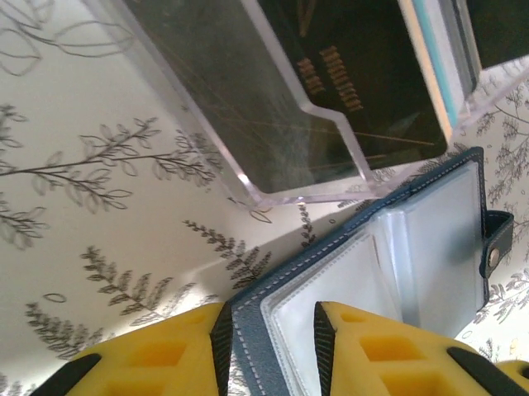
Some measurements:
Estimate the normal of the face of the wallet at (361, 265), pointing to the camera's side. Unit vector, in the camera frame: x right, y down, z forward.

(0.50, 0.16, -0.85)

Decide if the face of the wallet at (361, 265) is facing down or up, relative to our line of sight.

Down

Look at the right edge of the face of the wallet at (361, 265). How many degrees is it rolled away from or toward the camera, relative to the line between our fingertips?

31 degrees away

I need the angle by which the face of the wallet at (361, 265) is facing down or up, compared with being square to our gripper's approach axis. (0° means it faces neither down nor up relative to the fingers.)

15 degrees up

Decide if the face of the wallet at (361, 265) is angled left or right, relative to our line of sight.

Right

